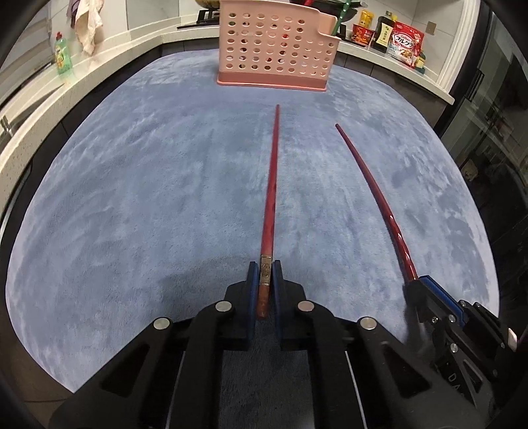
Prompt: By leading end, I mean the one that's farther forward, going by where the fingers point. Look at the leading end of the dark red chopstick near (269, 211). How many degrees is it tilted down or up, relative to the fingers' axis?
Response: up by 42 deg

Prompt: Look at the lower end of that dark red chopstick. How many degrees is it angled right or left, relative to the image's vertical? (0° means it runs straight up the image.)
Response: left by 4 deg

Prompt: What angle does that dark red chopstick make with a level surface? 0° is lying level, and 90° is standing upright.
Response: 1 deg

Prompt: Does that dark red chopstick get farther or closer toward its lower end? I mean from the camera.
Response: closer

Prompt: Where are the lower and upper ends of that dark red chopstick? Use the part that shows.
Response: (261, 318) and (277, 104)

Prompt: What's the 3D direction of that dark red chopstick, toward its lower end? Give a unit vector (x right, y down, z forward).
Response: x=-0.08, y=0.84, z=-0.54

